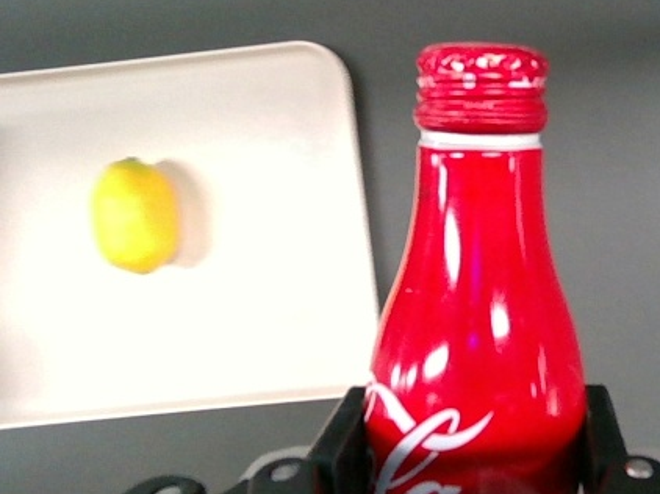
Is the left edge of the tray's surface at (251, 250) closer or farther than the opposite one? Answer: Farther.
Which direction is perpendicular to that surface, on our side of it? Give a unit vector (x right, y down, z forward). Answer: [-0.28, 0.13, -0.95]
